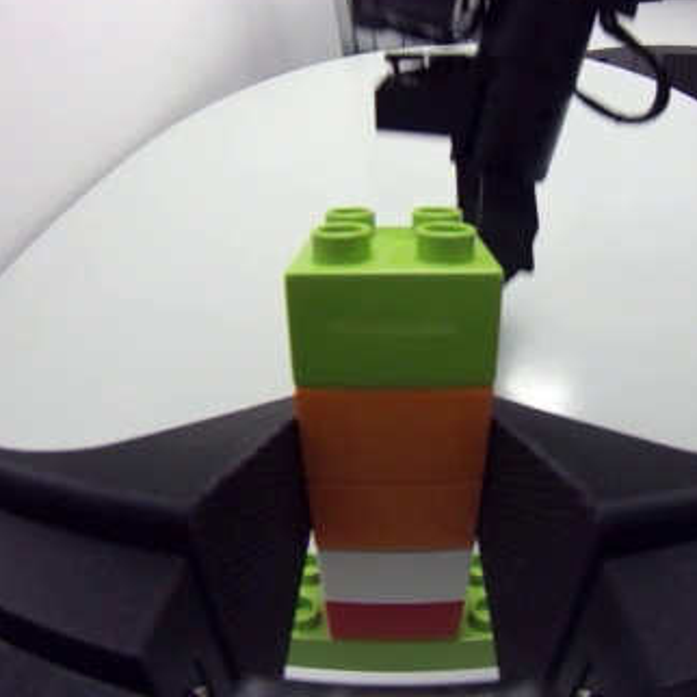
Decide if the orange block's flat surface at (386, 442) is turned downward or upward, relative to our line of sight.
Down.
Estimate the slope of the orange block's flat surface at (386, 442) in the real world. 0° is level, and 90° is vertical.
63°.
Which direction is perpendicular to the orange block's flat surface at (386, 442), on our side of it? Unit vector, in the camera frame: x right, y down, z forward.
(-0.09, 0.43, -0.90)
